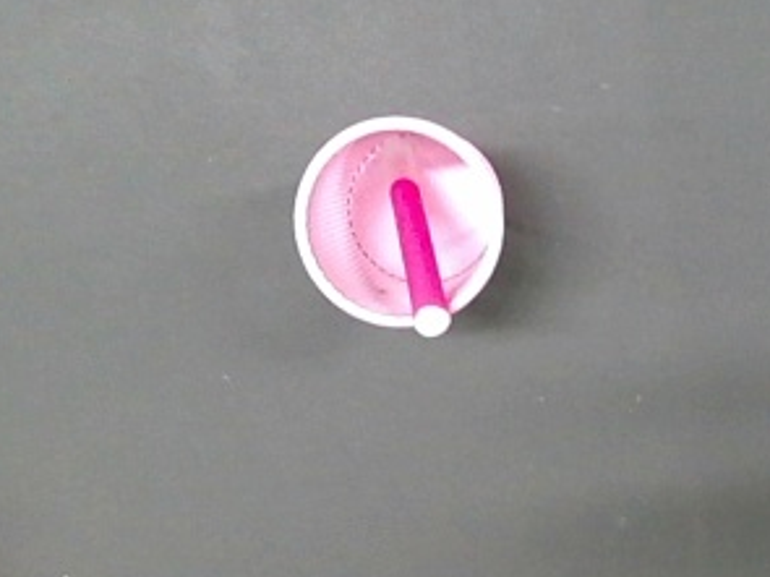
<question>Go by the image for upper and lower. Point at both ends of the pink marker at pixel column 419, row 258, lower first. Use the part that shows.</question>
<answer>column 435, row 336 and column 402, row 177</answer>
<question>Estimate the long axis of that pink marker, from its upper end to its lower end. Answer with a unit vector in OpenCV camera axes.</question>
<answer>x=0.11, y=0.66, z=-0.74</answer>
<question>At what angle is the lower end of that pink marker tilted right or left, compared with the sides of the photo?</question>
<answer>12 degrees right</answer>
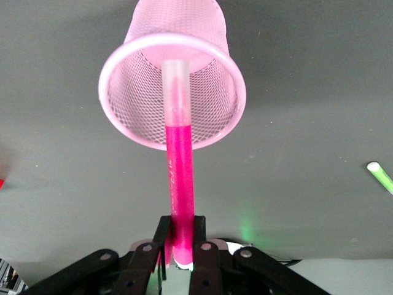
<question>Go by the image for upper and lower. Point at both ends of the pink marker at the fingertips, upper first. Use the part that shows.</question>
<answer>column 175, row 59 and column 185, row 269</answer>
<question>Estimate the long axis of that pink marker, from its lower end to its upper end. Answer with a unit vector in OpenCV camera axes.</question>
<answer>x=-0.03, y=-0.97, z=-0.24</answer>
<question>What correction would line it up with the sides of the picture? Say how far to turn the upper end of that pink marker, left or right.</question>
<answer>turn it 3 degrees right</answer>
